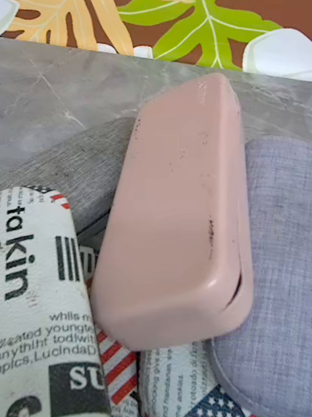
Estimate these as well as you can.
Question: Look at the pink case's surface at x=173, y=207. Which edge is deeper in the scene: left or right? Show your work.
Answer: Normal (right, down, forward): [-0.46, -0.64, -0.62]
Result: Left

